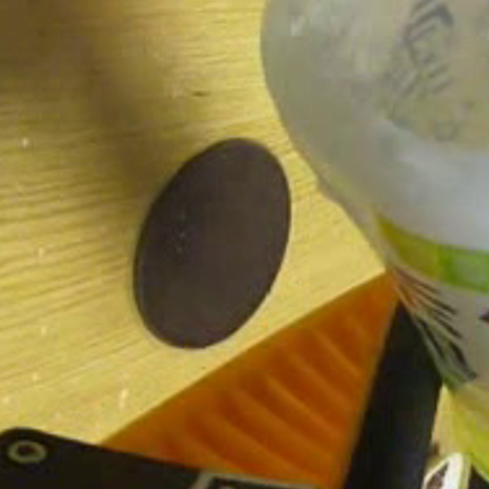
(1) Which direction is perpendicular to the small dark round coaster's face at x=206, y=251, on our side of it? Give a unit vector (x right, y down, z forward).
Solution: [0.81, 0.26, -0.52]
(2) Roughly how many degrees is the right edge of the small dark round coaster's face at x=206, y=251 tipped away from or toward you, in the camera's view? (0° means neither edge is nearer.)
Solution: away from me by 55°
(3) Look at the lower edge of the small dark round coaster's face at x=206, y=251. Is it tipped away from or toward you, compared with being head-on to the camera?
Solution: away from me
